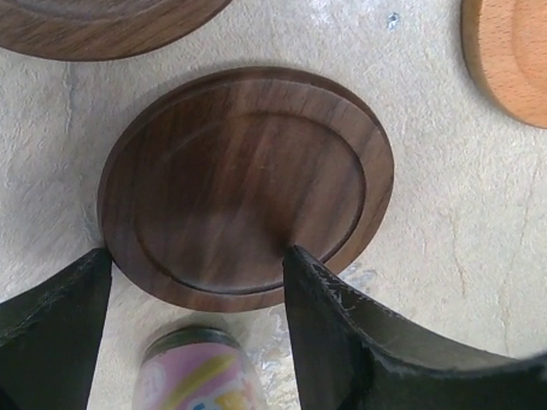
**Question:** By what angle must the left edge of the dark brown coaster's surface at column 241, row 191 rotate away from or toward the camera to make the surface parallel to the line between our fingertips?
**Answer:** turn it 8° away from the camera

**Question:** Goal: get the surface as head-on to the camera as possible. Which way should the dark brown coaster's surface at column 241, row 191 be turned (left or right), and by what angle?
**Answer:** turn it 13° left

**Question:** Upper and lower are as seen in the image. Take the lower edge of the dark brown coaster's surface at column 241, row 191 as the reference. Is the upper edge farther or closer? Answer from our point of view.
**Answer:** closer

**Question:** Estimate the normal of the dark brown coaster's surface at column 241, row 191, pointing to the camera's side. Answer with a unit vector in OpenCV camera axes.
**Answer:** (0.24, 0.60, -0.76)

